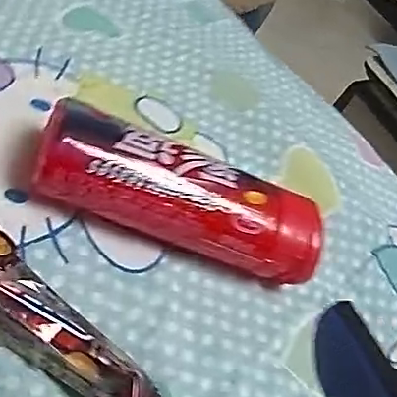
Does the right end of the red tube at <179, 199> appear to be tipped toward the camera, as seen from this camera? no
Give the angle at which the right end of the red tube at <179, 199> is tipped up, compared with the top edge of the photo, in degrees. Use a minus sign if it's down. -24
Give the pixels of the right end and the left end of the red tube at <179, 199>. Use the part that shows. <320, 260> and <37, 137>
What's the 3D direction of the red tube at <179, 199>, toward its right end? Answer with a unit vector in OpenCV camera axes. (0.86, 0.38, 0.34)
